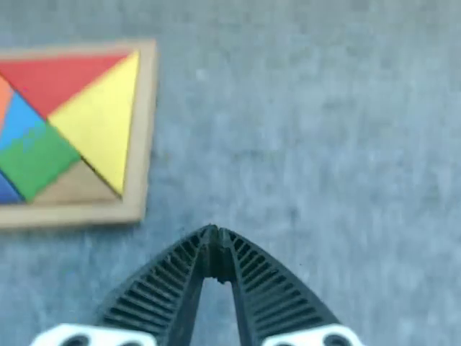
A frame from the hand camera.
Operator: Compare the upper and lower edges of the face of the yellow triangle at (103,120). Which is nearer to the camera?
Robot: The lower edge.
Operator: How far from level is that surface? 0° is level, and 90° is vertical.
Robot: 2°.
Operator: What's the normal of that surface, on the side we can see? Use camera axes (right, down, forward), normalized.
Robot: (-0.05, -0.41, -0.91)
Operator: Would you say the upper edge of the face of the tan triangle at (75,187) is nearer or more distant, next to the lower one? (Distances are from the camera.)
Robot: More distant.
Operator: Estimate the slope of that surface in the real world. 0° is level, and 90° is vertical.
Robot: 2°.
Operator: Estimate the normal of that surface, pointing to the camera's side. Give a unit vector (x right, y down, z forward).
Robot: (-0.06, -0.38, -0.92)
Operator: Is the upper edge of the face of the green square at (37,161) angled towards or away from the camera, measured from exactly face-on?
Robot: Away from the camera.
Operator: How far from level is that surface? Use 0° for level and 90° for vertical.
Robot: 1°.
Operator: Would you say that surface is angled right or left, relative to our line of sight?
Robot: Left.
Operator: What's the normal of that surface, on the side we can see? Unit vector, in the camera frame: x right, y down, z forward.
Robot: (-0.08, -0.40, -0.92)
